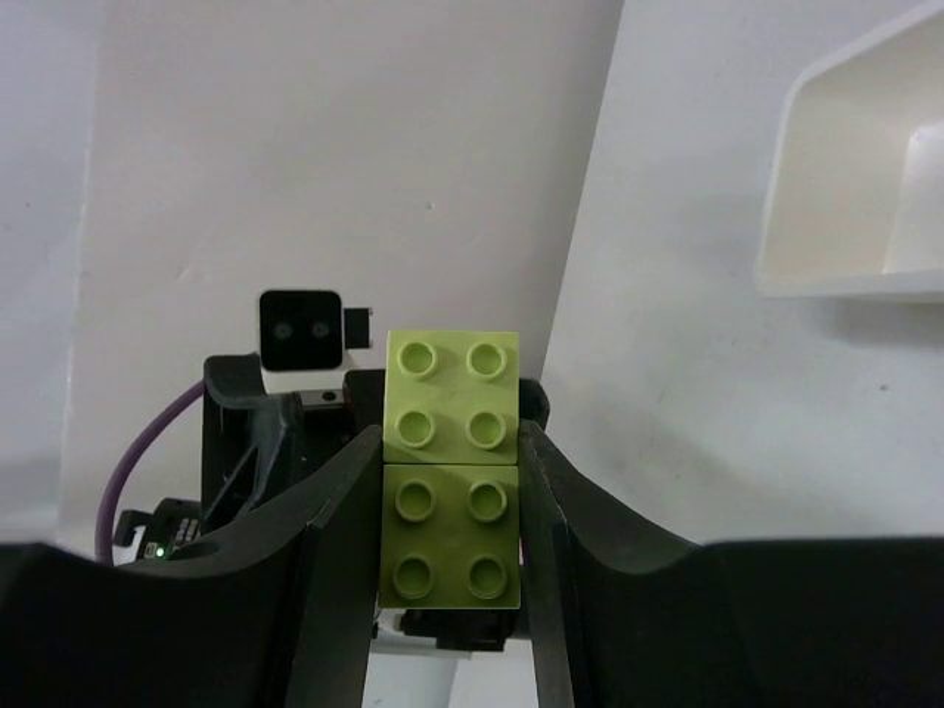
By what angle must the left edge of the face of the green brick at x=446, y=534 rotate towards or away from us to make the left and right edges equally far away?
turn it away from us by 1°

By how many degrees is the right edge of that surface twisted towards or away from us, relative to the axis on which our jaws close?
away by 4°

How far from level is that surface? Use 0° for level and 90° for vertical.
80°

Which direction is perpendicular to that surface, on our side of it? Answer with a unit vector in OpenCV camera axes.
x=0.06, y=-0.22, z=-0.97

